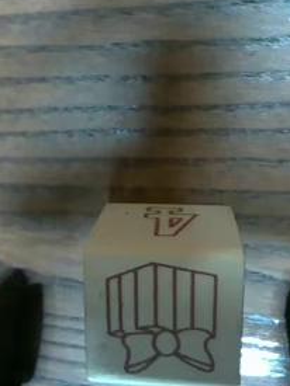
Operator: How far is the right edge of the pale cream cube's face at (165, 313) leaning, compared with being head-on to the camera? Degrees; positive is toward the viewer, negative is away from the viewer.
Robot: 3
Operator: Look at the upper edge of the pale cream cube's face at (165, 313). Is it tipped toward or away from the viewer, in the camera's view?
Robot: Toward.
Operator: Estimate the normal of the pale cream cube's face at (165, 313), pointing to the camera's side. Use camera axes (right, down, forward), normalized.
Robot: [-0.09, 0.27, -0.96]
